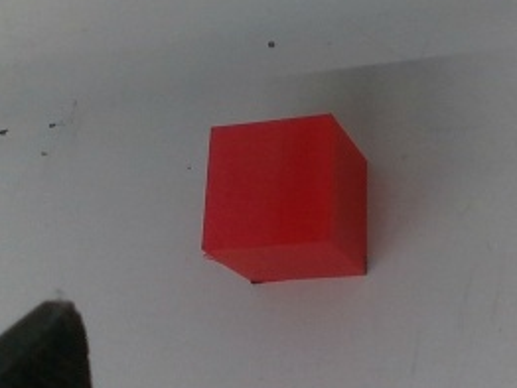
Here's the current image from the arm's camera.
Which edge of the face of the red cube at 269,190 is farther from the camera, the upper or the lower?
Upper
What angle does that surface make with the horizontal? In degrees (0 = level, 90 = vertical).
7 degrees
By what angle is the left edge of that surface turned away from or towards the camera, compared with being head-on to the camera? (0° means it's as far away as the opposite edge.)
19 degrees away
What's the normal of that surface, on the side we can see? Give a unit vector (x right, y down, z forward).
[-0.34, -0.17, -0.93]
